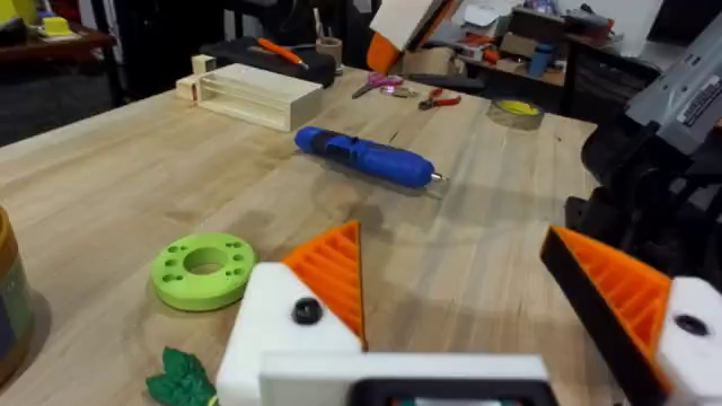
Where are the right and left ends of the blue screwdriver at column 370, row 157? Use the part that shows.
column 443, row 182 and column 296, row 133

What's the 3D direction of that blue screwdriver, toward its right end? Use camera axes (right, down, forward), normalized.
(0.88, 0.33, -0.34)

